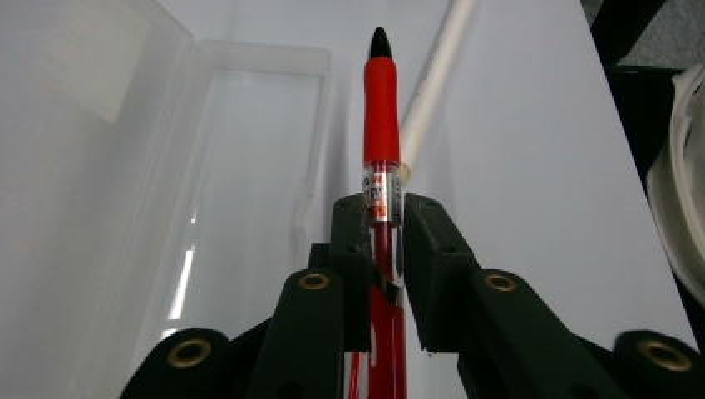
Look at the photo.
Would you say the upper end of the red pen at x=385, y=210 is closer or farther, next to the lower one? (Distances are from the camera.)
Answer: Farther.
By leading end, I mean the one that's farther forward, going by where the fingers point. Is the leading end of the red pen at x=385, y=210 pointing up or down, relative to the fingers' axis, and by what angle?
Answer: Up by 59°.
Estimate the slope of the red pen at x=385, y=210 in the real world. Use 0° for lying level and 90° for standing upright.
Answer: 6°.
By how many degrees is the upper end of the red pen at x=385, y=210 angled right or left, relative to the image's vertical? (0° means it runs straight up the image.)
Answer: Left by 2°.
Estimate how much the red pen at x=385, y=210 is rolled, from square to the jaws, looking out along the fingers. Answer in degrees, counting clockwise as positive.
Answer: -1
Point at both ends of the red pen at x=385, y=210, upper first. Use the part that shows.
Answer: x=377, y=27 and x=392, y=398
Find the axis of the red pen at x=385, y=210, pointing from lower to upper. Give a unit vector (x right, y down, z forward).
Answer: x=-0.02, y=-0.97, z=0.23
